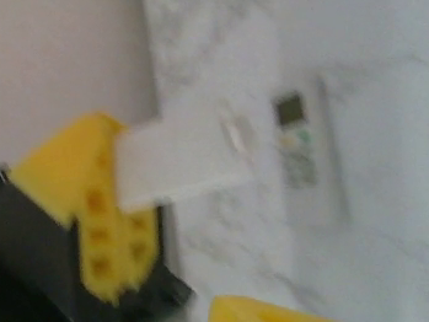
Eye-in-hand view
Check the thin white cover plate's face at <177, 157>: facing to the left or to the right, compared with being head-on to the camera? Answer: Left.
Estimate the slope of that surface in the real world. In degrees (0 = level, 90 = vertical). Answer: 27 deg.
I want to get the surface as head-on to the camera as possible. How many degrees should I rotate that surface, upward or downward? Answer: Turn it 2 deg up.
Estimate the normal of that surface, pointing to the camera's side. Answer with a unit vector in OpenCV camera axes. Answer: x=-0.55, y=0.04, z=-0.83
